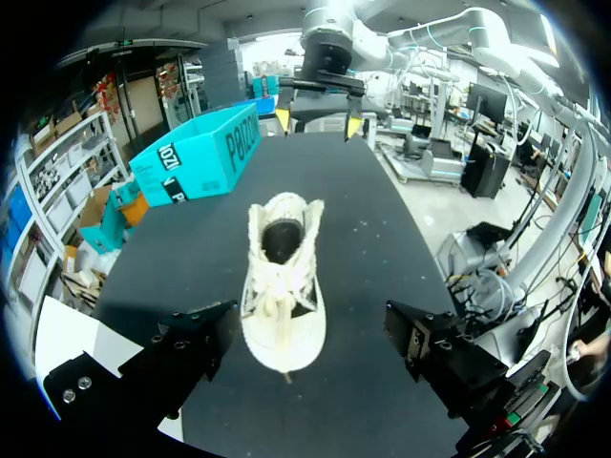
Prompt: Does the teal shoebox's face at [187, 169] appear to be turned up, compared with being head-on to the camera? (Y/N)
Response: N

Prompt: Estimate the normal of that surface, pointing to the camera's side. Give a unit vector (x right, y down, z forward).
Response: (0.02, 0.69, -0.72)

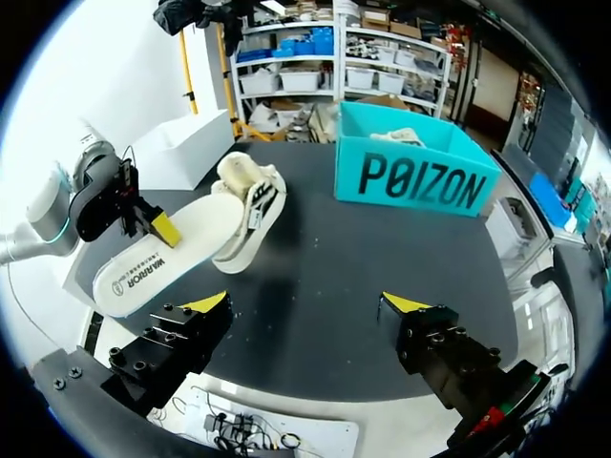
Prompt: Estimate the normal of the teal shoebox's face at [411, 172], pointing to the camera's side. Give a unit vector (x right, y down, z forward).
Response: (-0.15, 0.75, -0.64)

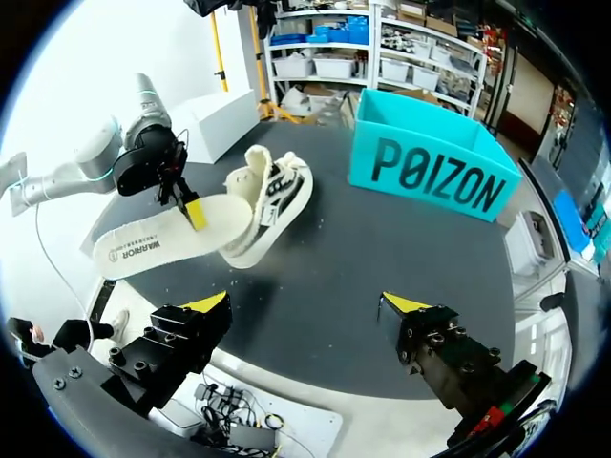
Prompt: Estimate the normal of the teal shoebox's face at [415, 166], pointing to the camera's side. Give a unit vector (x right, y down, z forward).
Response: (-0.31, 0.77, -0.56)

